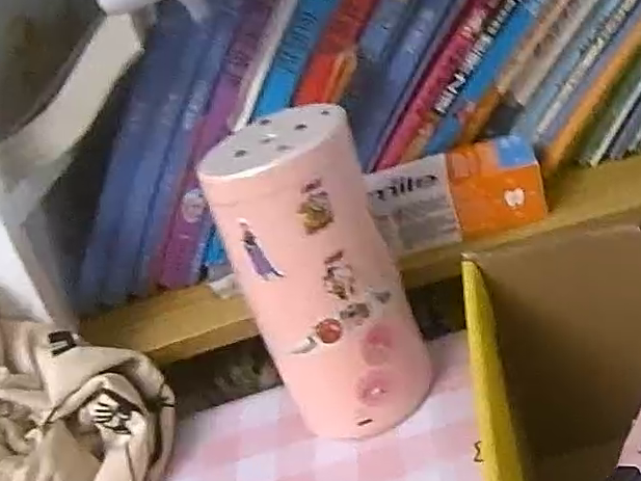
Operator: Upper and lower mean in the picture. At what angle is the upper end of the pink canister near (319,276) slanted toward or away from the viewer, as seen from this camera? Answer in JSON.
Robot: {"direction": "toward", "degrees": 26}
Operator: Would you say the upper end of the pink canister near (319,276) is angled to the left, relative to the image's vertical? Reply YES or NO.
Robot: YES
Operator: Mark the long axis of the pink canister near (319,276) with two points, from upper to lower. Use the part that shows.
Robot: (268,116) and (381,432)
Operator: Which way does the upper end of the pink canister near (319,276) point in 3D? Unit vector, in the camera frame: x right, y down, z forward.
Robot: [-0.32, -0.87, -0.38]
